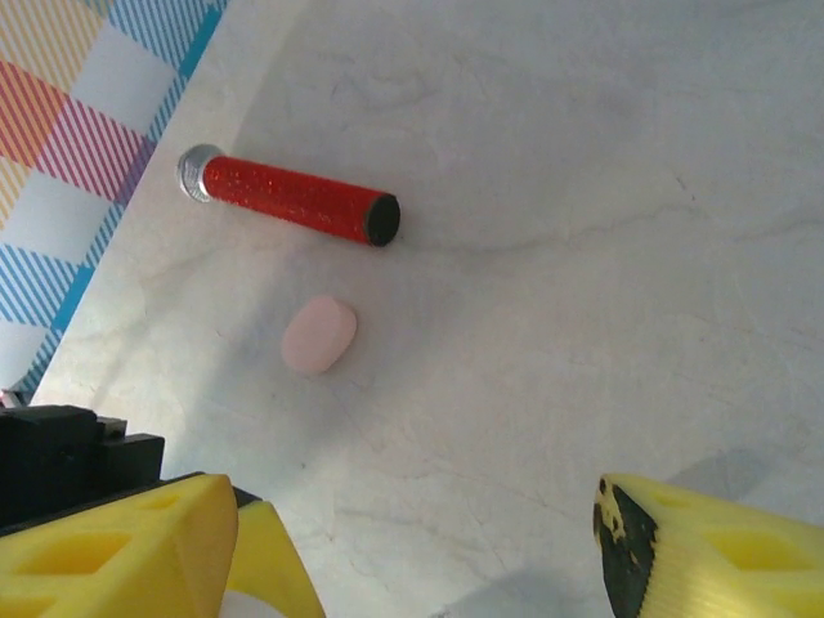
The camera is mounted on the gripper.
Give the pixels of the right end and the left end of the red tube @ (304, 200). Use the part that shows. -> (398, 226) and (202, 171)
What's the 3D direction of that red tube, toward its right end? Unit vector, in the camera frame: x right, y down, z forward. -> x=0.81, y=0.31, z=-0.50
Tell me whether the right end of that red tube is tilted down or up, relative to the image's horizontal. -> Down
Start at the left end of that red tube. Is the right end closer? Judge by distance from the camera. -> Yes
